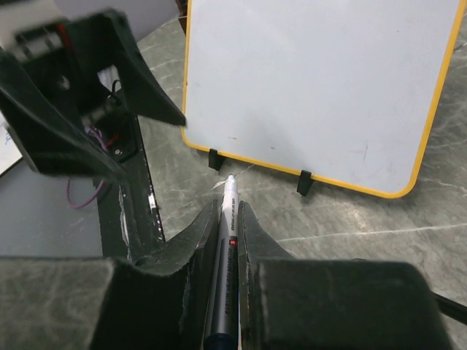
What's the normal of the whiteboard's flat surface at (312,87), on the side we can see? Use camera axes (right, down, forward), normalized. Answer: x=-0.58, y=0.17, z=-0.79
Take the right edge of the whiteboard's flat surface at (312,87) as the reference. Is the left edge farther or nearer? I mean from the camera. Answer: Farther
